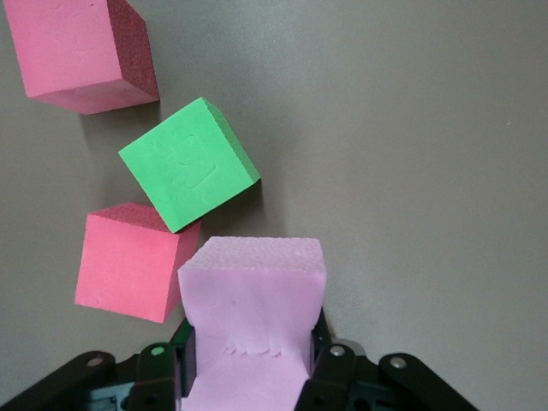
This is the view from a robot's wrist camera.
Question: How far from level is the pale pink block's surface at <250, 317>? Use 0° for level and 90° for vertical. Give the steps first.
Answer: Normal (right, down, forward): x=-0.02, y=0.17, z=-0.99
Up: x=-0.02, y=0.13, z=-0.99
Result: 2 deg

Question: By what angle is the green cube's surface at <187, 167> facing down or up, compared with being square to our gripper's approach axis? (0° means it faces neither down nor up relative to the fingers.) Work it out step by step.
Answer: Normal (right, down, forward): x=-0.02, y=0.13, z=-0.99
Fingers: x=0.01, y=-0.08, z=1.00
Result: 3 deg down

